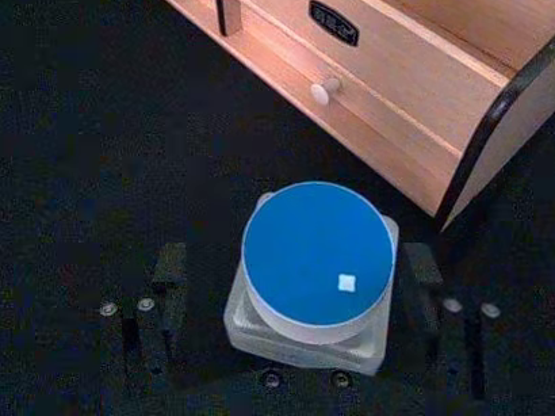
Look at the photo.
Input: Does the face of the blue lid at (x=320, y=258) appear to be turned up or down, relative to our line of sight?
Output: Up
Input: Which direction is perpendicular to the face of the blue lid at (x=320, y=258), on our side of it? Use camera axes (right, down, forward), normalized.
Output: x=-0.05, y=-0.44, z=-0.90
